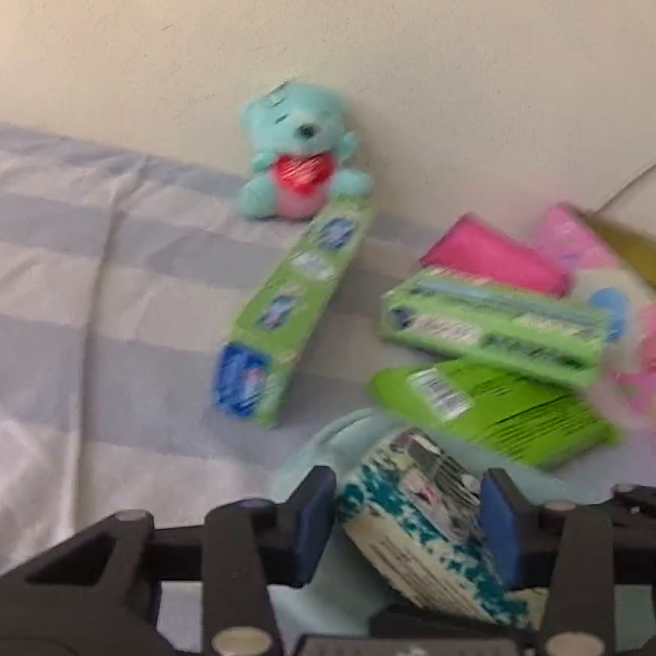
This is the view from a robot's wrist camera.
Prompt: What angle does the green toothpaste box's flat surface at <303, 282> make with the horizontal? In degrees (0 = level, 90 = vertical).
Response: 2 deg

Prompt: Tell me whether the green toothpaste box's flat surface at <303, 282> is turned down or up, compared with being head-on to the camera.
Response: up

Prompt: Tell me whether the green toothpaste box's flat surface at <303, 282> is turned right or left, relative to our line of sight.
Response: right

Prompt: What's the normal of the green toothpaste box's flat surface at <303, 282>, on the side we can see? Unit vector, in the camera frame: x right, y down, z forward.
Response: [0.34, -0.77, -0.54]

